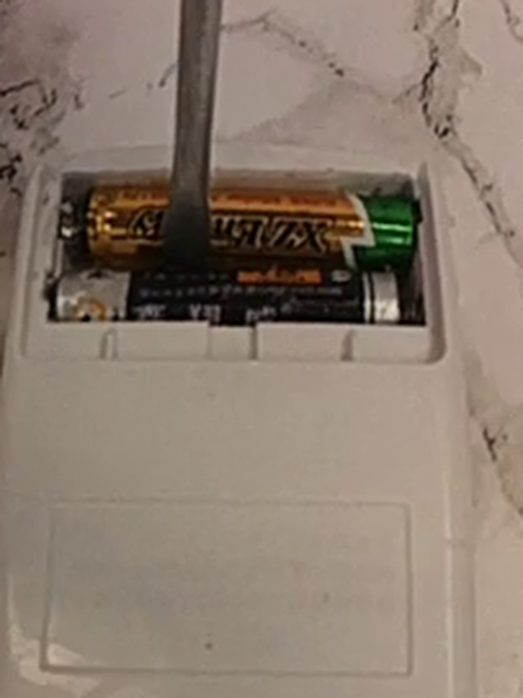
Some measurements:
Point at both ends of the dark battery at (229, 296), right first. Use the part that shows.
(406, 300) and (52, 297)
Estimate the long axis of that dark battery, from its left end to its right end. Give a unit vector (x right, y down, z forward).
x=1.00, y=0.01, z=0.01
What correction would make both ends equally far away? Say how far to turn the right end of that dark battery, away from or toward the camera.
Turn it 2 deg away from the camera.
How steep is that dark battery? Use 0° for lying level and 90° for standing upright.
1 deg.
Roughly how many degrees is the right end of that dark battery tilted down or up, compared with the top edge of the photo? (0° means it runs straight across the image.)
0 deg.
